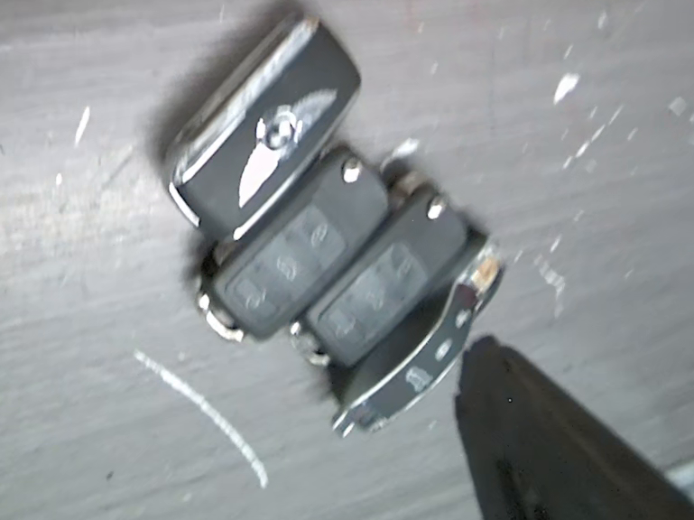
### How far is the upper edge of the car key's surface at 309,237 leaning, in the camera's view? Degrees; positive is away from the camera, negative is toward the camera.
-27

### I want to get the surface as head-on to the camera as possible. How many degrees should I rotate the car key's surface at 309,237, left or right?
turn it left by 27°

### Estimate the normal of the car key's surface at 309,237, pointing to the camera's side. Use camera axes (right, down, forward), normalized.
(0.46, 0.43, -0.78)

